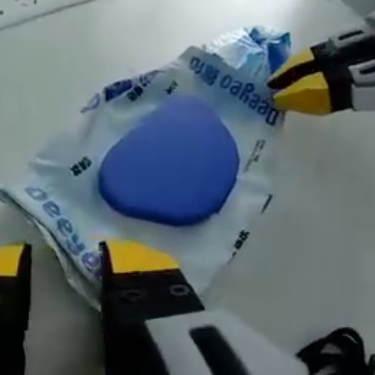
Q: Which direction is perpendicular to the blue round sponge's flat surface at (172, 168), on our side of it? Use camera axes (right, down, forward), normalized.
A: [0.43, -0.49, -0.76]
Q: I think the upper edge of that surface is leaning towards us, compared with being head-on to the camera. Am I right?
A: No.
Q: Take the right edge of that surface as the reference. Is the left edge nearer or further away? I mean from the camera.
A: Nearer.
